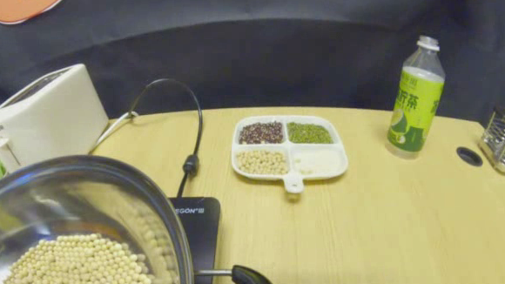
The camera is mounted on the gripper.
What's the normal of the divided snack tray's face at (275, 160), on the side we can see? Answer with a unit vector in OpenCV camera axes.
(-0.04, -0.81, -0.58)
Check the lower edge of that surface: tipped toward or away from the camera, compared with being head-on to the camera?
Toward.
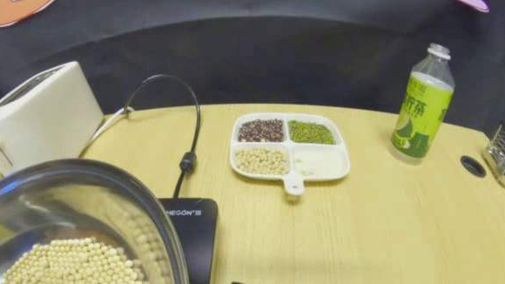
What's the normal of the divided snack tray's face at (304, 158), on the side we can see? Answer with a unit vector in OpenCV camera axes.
(-0.01, -0.80, -0.60)
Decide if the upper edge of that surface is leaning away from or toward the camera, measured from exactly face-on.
Away.
